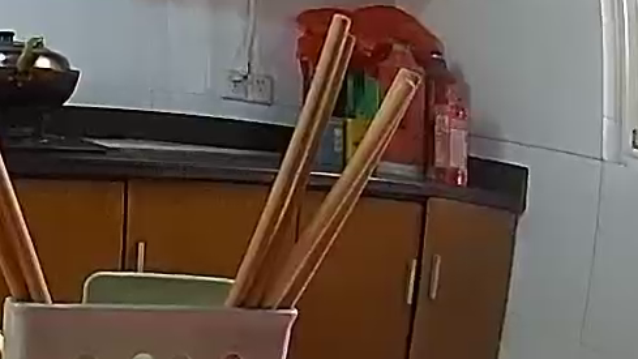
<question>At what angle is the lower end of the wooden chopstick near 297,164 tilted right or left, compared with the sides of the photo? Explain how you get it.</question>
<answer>Ends: lower 242,311; upper 344,15
Result: Left by 19 degrees</answer>
